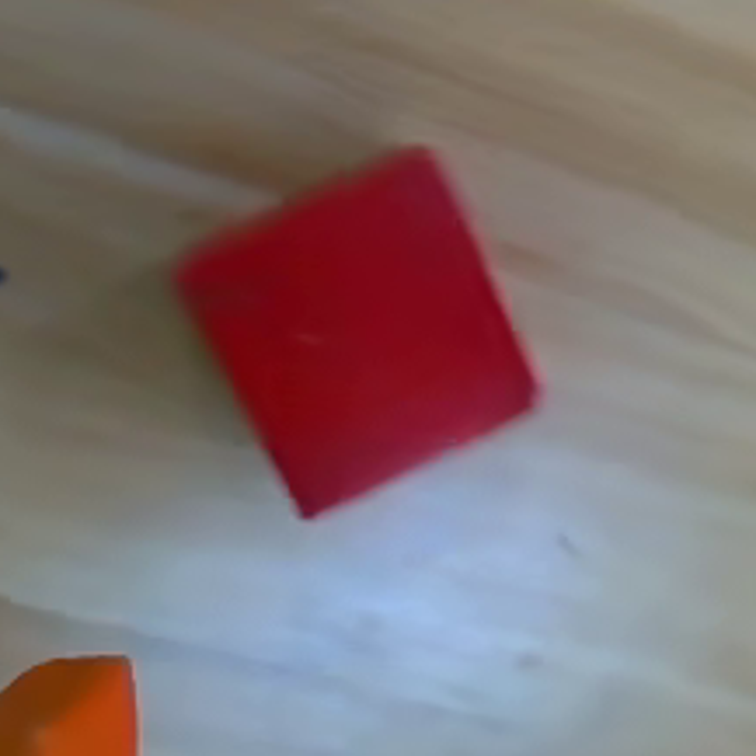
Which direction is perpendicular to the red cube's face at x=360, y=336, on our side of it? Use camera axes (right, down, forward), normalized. (0.07, 0.14, -0.99)
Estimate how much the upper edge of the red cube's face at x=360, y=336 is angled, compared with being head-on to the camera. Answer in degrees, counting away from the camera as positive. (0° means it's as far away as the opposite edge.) -6
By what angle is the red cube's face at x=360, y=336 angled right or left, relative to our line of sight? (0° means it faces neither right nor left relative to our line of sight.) 3 degrees right
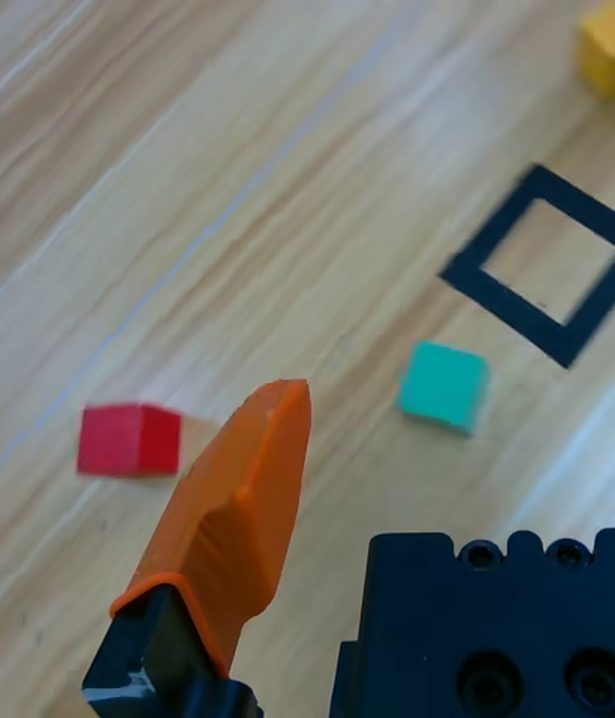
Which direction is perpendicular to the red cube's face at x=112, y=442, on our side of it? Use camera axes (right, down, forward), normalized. (-0.39, -0.21, -0.90)
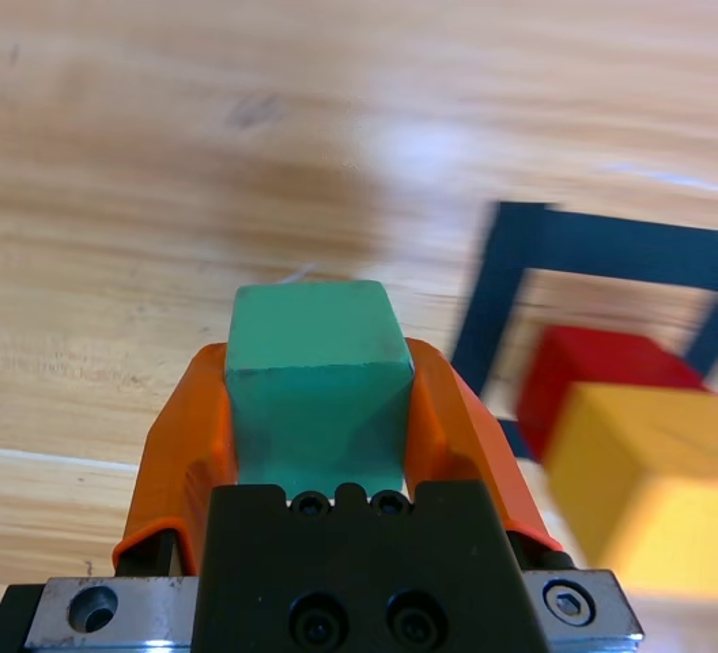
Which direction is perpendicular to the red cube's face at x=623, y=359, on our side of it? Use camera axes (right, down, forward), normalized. (0.17, -0.87, -0.45)
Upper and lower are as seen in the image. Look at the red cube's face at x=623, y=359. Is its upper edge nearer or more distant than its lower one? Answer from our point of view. More distant
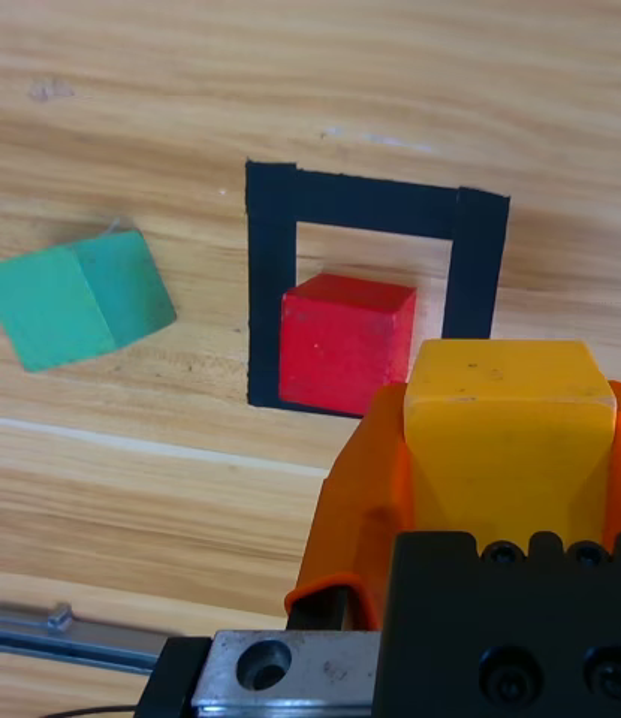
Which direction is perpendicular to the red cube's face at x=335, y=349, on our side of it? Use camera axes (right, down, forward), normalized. (-0.35, 0.33, -0.88)
